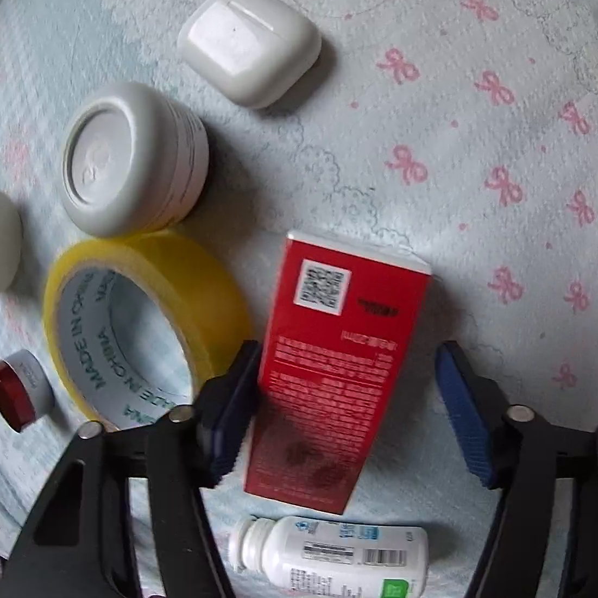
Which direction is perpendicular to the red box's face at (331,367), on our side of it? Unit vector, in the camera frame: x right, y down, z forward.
[-0.17, 0.28, -0.95]
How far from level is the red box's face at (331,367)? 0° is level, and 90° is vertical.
3 degrees
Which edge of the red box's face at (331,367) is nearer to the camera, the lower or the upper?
upper
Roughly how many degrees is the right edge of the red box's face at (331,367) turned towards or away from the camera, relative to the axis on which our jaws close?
towards by 2 degrees
